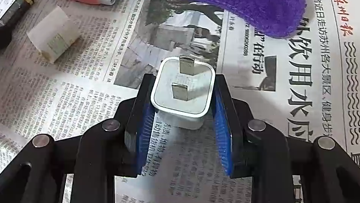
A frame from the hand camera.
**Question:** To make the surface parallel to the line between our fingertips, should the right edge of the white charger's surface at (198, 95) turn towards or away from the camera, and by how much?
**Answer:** turn it 3 degrees away from the camera

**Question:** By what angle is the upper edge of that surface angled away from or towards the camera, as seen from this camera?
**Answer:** 16 degrees away

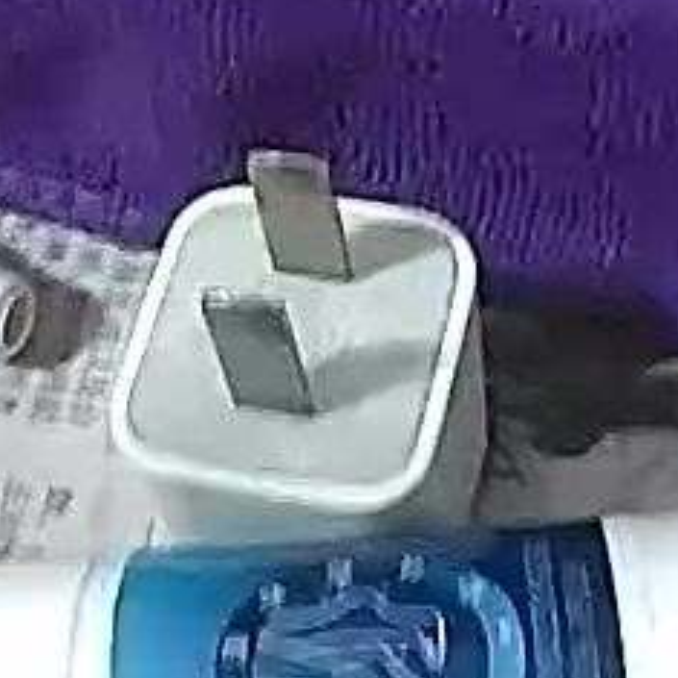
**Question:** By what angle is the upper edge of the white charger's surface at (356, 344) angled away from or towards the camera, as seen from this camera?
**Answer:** 28 degrees away

